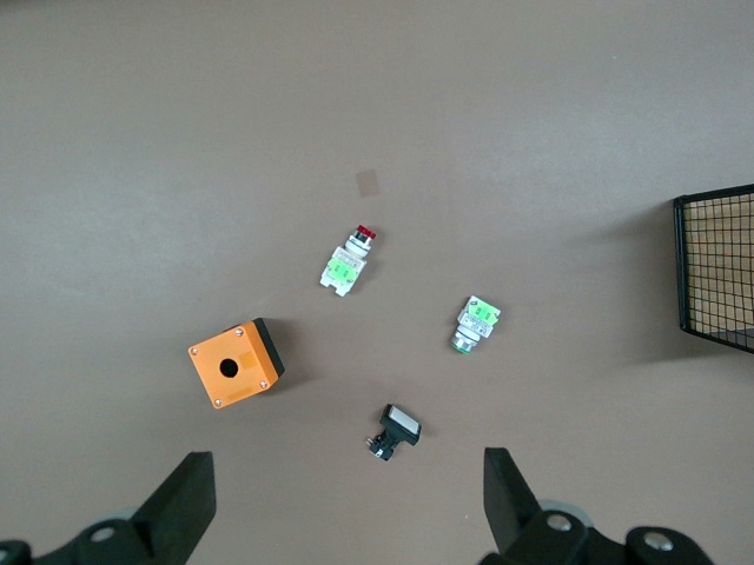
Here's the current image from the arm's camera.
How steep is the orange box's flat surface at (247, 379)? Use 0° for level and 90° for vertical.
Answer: 0°
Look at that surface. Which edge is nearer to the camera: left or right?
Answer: right
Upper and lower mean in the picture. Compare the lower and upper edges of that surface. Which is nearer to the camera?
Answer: upper
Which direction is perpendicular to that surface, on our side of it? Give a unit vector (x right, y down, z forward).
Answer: x=-0.07, y=0.09, z=-0.99
